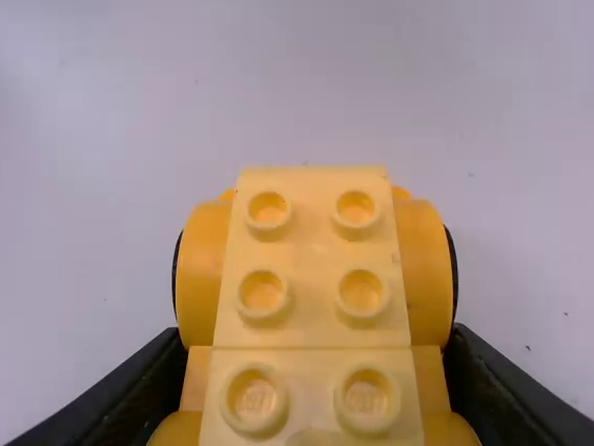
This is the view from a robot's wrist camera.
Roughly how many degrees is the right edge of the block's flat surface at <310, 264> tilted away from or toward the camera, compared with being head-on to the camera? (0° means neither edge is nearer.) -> 2° toward
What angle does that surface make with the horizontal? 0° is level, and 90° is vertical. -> 1°
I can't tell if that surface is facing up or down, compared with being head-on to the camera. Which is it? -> Up
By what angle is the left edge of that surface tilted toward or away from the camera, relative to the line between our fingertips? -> 1° away
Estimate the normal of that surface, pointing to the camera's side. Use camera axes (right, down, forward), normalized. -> (-0.06, -0.52, -0.85)
